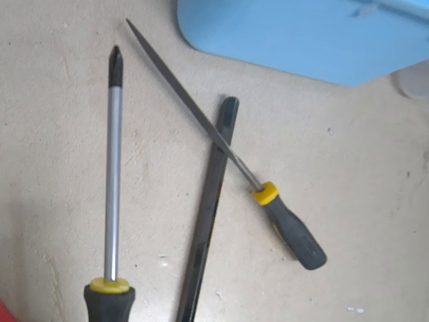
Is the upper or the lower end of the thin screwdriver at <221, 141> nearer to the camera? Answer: upper
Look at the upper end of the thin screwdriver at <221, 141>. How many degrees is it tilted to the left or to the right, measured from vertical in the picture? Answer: 39 degrees left
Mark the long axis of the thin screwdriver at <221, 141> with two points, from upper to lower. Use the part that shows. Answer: <124, 22> and <322, 265>
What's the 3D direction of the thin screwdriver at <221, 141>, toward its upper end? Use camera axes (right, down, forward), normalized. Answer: x=-0.63, y=-0.74, z=-0.23
